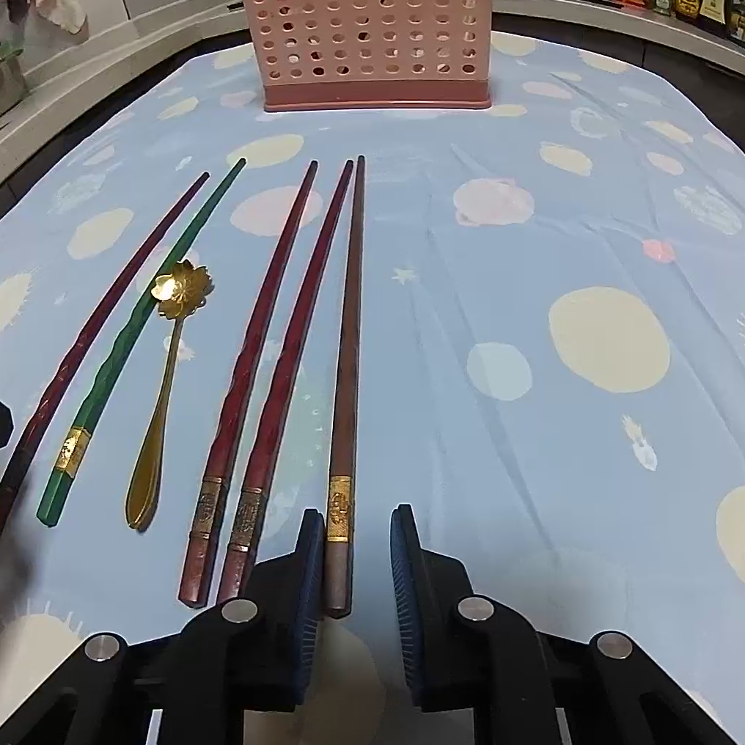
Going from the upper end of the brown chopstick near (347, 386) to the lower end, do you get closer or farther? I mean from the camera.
Closer
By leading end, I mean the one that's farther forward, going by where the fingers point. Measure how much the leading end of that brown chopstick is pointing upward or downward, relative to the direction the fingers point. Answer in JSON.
{"direction": "up", "degrees": 43}
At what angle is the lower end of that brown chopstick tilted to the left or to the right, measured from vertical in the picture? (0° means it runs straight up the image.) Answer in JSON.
{"direction": "left", "degrees": 3}
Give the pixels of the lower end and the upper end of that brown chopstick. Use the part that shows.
(335, 617) and (361, 155)
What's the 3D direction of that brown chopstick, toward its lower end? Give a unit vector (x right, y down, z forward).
(-0.01, 0.80, -0.60)
